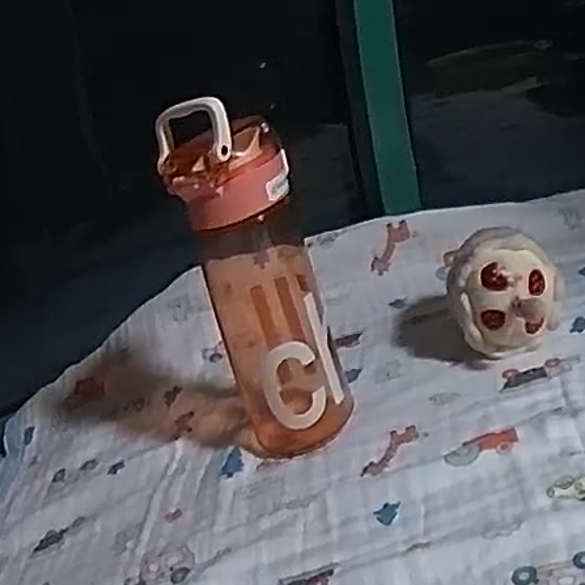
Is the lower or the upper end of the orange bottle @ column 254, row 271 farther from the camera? the lower end
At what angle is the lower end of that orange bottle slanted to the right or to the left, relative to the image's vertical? to the right by 17 degrees
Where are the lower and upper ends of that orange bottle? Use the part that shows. column 315, row 449 and column 208, row 90
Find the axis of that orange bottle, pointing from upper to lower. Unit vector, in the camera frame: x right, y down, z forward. x=0.31, y=0.90, z=0.30
